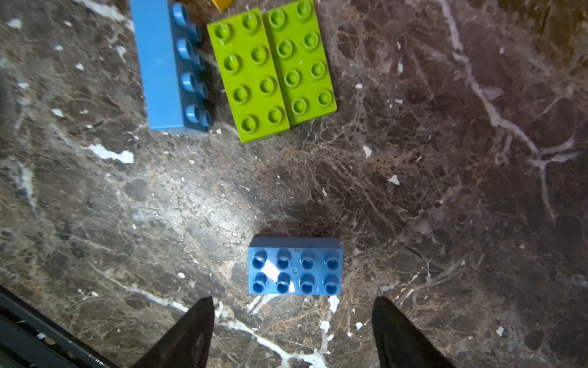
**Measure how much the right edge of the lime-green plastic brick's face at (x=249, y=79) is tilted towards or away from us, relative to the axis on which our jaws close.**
0 degrees.

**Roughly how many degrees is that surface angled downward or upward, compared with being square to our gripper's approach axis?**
Upward by 18 degrees.

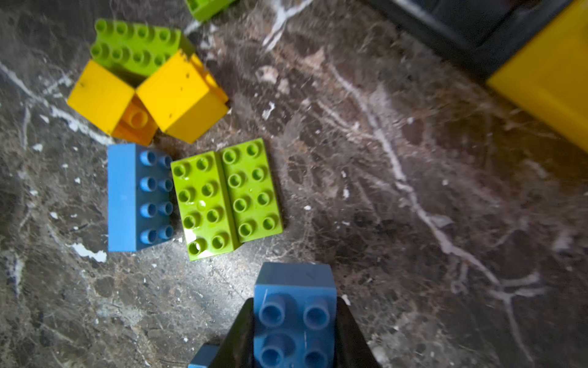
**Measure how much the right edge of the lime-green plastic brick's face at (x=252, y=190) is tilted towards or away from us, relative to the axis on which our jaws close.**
Towards us by 5 degrees.

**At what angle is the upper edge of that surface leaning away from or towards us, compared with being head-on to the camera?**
Away from us by 1 degree.

